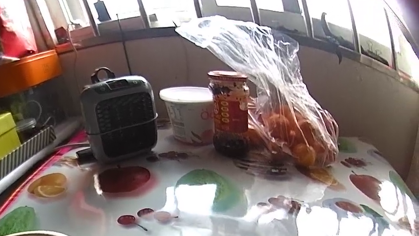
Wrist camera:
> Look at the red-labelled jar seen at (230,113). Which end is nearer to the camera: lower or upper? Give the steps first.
Ends: lower (231,156); upper (227,70)
Axis, upper to lower (right, down, forward): x=0.00, y=0.96, z=0.26
Result: the upper end
